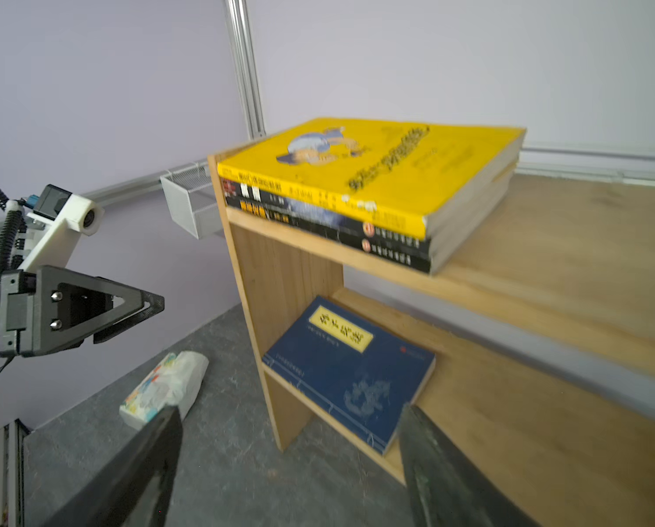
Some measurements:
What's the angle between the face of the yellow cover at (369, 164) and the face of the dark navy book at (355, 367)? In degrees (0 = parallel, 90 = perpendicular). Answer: 1 deg
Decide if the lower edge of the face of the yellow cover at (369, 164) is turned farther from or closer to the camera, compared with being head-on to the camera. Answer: Closer
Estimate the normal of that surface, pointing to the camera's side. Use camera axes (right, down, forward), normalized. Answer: x=-0.10, y=-0.79, z=-0.61
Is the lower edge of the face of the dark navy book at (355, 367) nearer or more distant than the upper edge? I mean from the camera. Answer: Nearer
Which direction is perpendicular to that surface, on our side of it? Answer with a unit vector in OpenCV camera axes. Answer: x=-0.12, y=-0.79, z=-0.60
